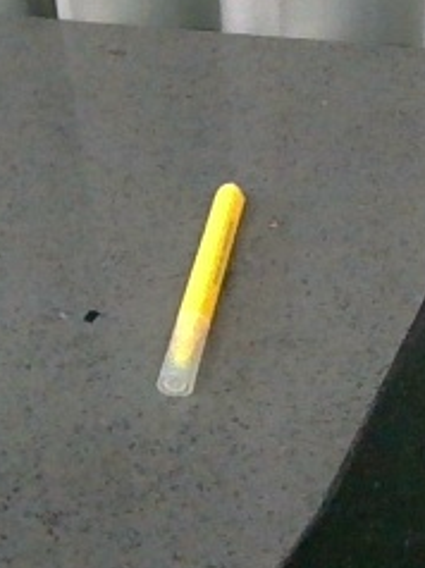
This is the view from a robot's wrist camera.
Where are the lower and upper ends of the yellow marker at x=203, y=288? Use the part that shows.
x=171, y=396 and x=233, y=184
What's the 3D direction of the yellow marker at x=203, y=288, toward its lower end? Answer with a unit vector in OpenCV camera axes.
x=-0.19, y=0.70, z=-0.69
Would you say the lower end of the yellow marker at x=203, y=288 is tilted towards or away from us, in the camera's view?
Towards.
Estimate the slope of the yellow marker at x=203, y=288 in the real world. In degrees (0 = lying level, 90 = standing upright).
3 deg.
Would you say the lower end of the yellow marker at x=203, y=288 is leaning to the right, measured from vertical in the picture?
No.
